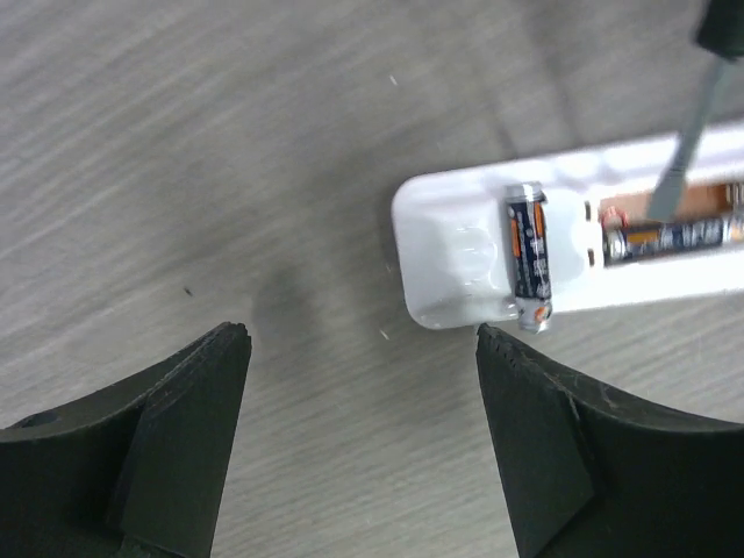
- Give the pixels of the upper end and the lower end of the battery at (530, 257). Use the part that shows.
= (523, 183) and (536, 332)
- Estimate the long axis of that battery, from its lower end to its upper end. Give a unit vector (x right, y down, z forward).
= [-0.15, -0.97, -0.18]
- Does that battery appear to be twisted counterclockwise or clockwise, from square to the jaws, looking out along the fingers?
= counterclockwise
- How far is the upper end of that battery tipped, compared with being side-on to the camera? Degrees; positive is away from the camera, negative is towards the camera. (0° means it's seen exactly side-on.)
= -10
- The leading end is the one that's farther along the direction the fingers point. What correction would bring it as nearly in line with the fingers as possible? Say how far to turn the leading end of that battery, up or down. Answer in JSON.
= {"turn": "down", "degrees": 50}
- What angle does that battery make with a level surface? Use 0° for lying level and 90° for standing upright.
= 0°
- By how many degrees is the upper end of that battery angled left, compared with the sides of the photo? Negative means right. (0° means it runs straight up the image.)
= 5
